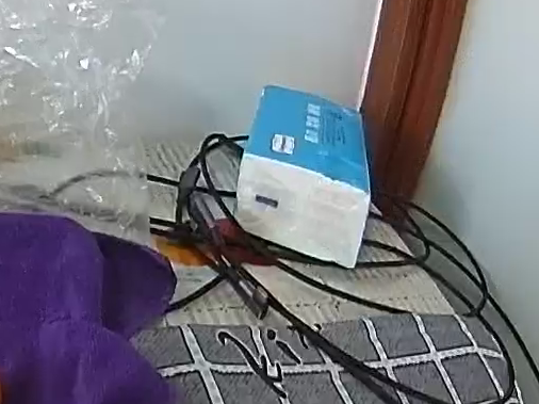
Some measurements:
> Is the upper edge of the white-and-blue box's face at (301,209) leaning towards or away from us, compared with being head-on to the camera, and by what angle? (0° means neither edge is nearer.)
25 deg towards.
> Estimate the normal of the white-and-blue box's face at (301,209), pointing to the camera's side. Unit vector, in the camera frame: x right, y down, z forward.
(-0.11, 0.41, -0.90)
